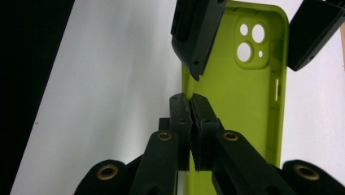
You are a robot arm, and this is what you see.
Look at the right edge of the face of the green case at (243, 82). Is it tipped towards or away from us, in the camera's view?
Away
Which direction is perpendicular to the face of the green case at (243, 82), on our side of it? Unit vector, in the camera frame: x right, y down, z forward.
(0.24, 0.17, -0.96)
